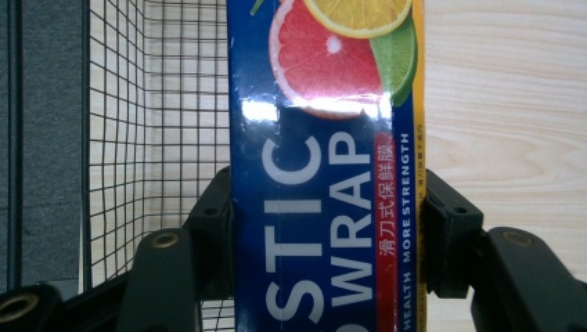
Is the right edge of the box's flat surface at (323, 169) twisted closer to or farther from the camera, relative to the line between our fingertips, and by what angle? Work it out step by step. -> Normal (right, down, forward): x=-0.03, y=0.01, z=-1.00
Line between the fingertips: x=1.00, y=0.00, z=0.00
Result: 2 degrees closer.
